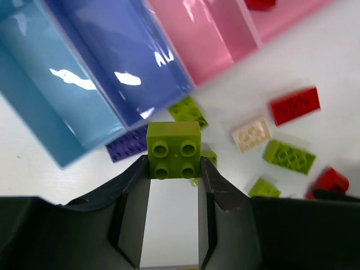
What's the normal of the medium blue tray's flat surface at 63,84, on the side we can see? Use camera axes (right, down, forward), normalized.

[0.13, 0.22, -0.97]

